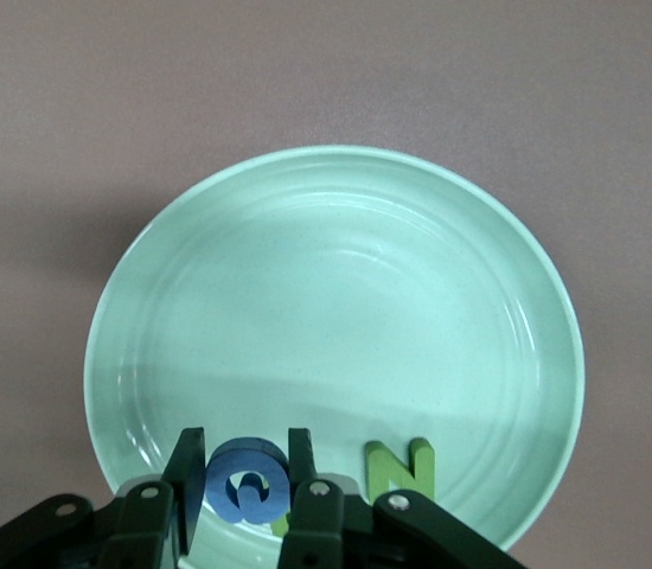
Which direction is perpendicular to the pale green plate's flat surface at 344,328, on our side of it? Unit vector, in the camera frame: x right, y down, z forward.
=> x=0.07, y=0.18, z=-0.98
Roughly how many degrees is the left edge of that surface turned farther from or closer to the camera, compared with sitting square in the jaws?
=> Farther from the camera by 3°
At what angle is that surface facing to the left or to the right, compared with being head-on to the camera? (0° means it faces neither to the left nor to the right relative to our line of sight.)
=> To the right by 6°
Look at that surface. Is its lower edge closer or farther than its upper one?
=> Farther
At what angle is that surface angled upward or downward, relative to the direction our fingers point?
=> Downward by 4°
